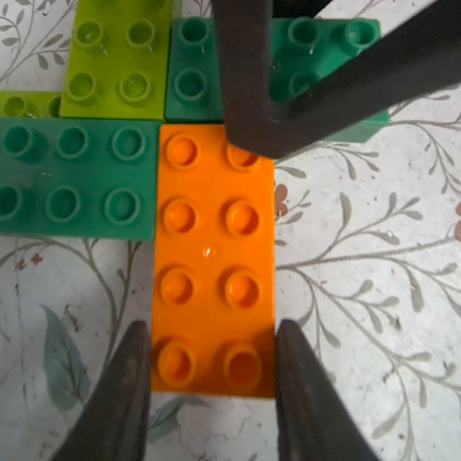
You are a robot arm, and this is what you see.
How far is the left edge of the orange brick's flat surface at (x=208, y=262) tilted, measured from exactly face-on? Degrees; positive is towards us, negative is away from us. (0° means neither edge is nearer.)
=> -5
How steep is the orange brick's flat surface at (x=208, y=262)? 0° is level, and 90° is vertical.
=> 3°
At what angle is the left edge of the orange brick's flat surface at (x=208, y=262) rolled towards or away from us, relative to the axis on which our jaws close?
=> away from us by 3°
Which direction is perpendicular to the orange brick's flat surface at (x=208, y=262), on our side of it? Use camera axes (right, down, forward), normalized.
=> (-0.03, 0.00, -1.00)
